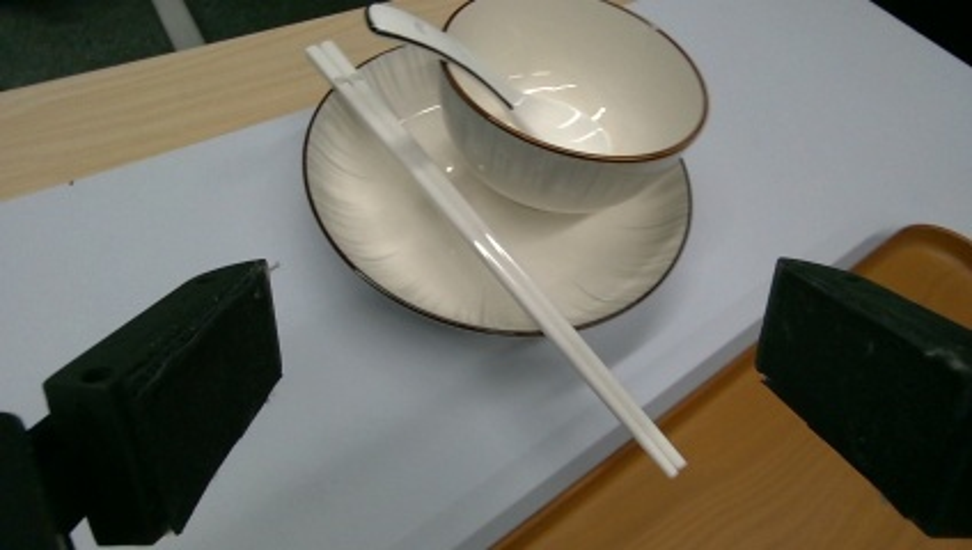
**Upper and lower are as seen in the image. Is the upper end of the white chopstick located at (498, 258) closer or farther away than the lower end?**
farther away

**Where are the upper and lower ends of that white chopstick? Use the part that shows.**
(315, 42) and (678, 472)

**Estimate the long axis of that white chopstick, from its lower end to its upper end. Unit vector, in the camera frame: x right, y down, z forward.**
(-0.60, -0.73, 0.31)

